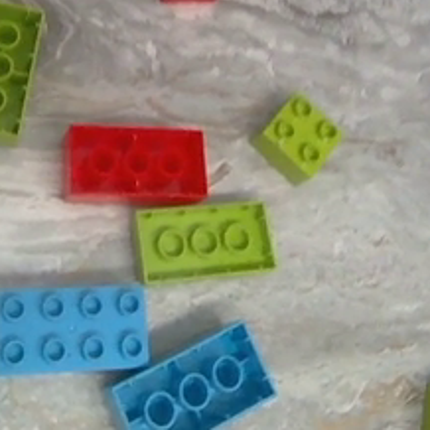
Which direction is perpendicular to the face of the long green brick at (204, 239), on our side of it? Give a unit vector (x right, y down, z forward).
[0.36, -0.10, -0.93]
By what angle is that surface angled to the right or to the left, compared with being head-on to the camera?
21 deg right
